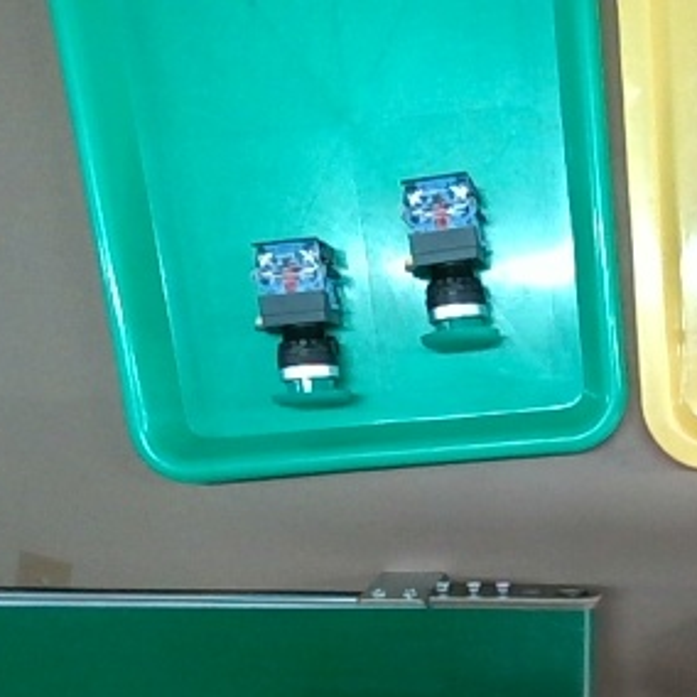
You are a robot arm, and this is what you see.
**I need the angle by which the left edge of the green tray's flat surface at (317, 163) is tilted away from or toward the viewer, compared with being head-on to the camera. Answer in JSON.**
{"direction": "away", "degrees": 16}

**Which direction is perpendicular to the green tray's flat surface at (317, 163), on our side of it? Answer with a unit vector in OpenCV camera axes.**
(-0.26, -0.02, -0.97)

